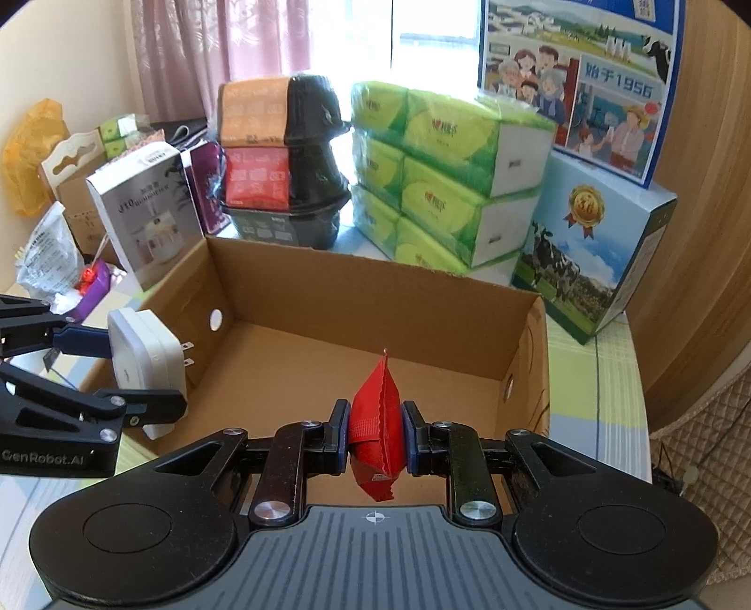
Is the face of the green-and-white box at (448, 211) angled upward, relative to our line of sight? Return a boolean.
false
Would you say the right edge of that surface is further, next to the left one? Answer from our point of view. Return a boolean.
false
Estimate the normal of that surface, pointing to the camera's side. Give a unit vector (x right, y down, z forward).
[-0.86, 0.33, -0.39]
